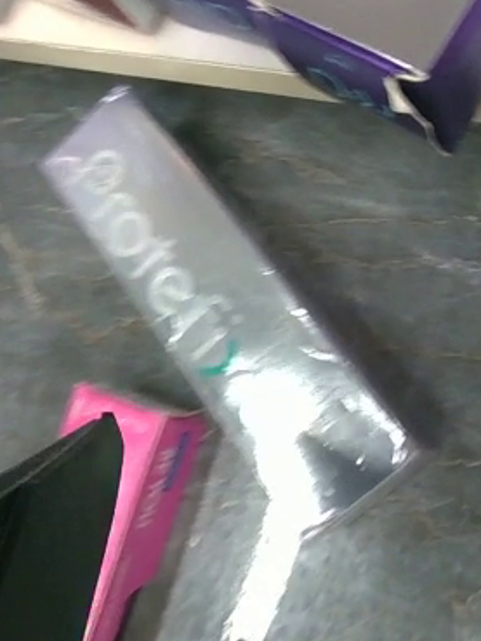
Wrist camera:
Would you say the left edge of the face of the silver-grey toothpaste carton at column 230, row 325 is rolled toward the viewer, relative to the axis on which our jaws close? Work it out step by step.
Normal (right, down, forward): (-0.41, -0.16, -0.90)
Line between the fingertips: (0.99, -0.01, -0.11)
Result: No.
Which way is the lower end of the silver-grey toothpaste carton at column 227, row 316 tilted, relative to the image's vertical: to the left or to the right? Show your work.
Ends: lower column 364, row 504; upper column 81, row 113
Result: Right.
